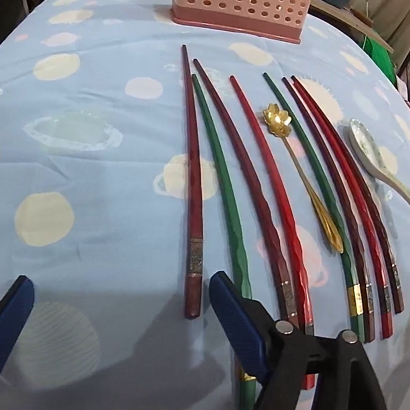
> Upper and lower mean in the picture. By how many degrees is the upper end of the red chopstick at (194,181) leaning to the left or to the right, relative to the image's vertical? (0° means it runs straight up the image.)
left by 2 deg
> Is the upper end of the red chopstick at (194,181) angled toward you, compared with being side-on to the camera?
no
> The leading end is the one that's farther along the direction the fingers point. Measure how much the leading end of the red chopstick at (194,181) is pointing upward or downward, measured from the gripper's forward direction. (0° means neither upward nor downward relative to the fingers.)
up by 48 deg
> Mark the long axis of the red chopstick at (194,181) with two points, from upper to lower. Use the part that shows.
(183,45) and (190,318)
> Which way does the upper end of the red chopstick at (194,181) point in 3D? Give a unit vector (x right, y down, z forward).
x=-0.03, y=-0.89, z=0.46
